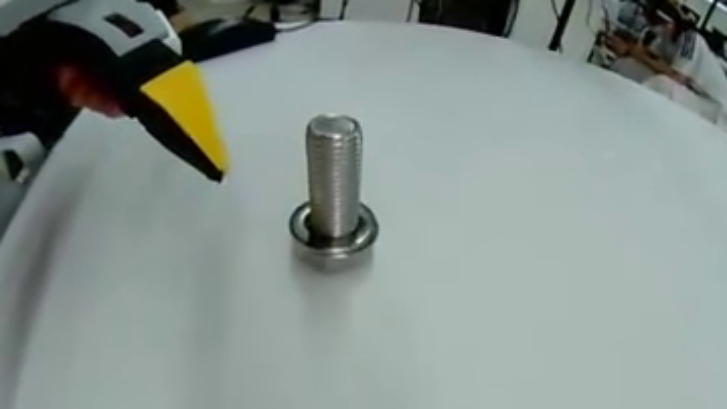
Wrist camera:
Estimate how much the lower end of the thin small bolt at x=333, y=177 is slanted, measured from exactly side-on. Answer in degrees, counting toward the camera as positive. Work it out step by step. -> Ends: lower x=334, y=239; upper x=332, y=116
Axis, upper to lower (right, down, forward): (-0.04, 0.78, 0.62)
Result: -36
